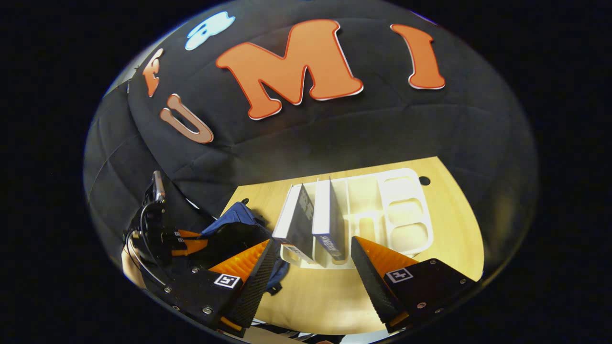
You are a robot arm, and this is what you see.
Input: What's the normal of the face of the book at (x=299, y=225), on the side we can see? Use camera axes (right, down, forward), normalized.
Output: [0.90, -0.18, -0.39]
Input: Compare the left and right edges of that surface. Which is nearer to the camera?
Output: Left.
